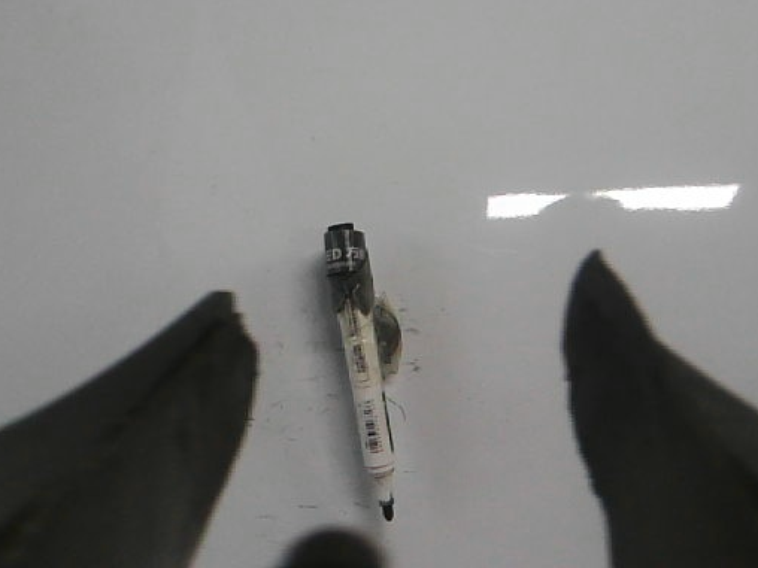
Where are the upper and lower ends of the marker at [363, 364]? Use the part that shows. [340, 224] and [389, 520]
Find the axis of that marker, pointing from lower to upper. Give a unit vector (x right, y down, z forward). x=-0.17, y=-0.98, z=-0.09
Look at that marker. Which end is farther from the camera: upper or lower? the lower end
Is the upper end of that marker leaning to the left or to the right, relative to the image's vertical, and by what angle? to the left by 10 degrees
